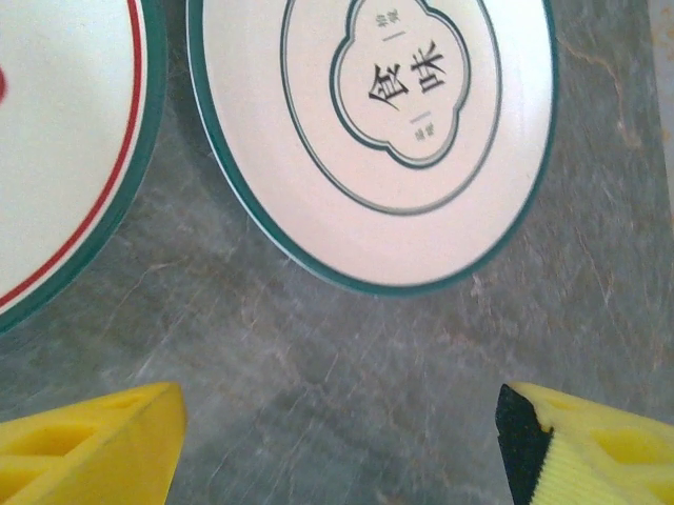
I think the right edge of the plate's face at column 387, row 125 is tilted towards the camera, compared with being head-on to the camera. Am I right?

Nope.

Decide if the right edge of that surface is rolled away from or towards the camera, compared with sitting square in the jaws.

Away from the camera.

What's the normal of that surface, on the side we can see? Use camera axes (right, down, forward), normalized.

(0.49, 0.09, -0.87)

